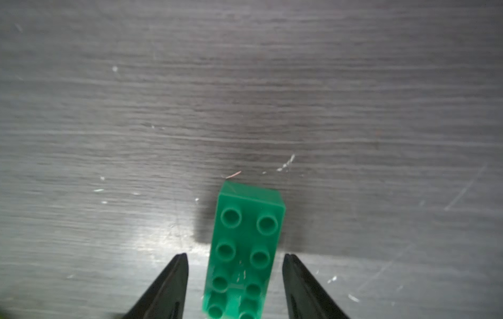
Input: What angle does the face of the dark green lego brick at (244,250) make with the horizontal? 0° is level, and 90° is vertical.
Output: 2°.
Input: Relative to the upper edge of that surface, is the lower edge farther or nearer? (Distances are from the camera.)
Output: Farther.
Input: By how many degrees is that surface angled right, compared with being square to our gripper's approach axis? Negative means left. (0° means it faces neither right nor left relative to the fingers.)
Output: -2
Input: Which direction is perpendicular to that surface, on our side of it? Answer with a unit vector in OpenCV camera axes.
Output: [0.02, 0.14, -0.99]
